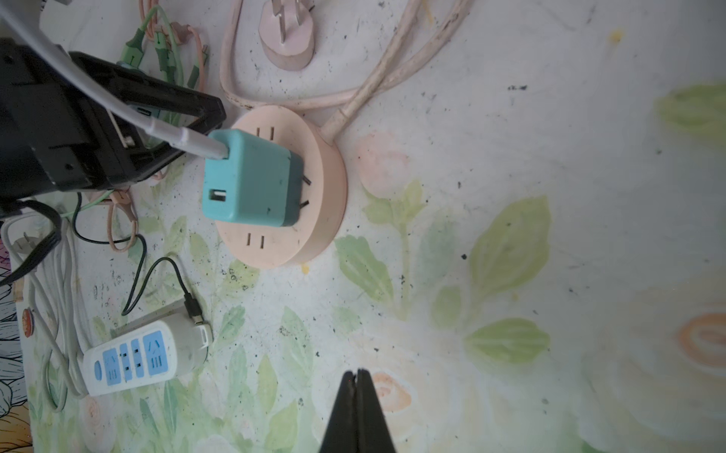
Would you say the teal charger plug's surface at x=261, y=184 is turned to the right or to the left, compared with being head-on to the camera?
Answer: right
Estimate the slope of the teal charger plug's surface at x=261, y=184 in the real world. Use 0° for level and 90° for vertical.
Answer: 80 degrees
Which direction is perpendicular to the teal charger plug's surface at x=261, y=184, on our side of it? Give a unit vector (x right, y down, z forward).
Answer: x=0.81, y=0.14, z=-0.57
